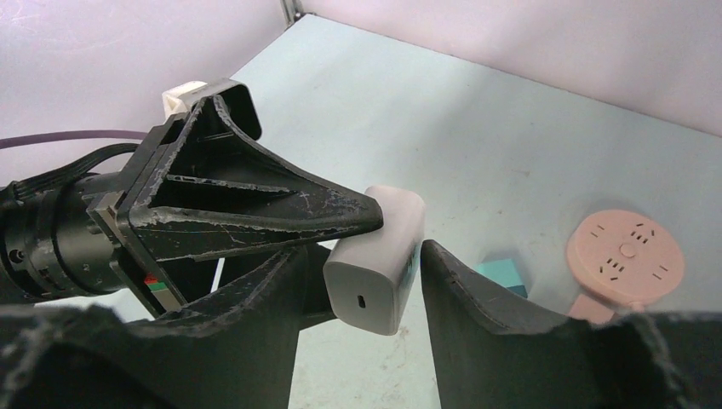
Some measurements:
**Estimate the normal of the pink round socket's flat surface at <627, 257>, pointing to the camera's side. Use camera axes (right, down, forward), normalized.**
x=-0.15, y=-0.53, z=-0.83

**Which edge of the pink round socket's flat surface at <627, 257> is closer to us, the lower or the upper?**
the lower edge

